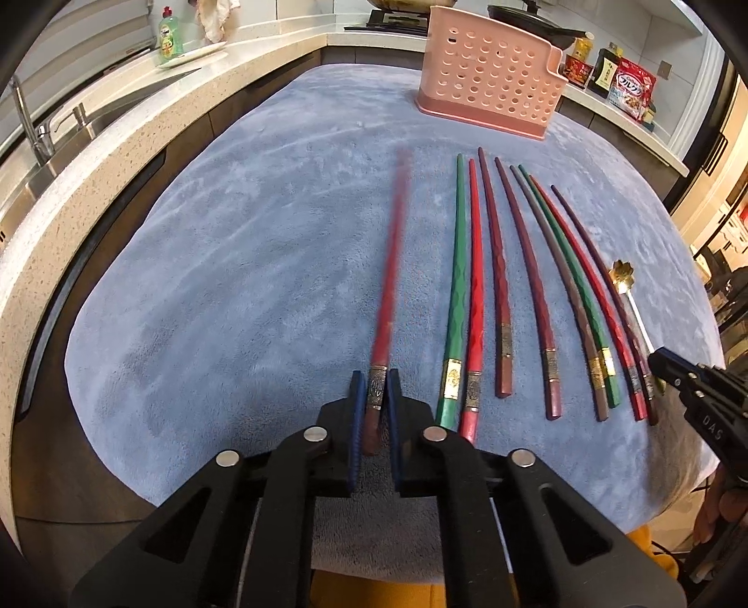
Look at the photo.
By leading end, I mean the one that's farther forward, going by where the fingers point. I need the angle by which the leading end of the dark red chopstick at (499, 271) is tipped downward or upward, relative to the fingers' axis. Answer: 43° upward
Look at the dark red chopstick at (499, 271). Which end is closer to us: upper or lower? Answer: The lower end
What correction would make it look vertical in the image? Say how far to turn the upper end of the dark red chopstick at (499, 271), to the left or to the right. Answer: Turn it 5° to the right
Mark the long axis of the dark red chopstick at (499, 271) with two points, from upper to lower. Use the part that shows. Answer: (479, 147) and (503, 397)
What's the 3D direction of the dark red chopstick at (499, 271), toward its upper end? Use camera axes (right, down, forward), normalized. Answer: (0.19, -0.84, 0.51)
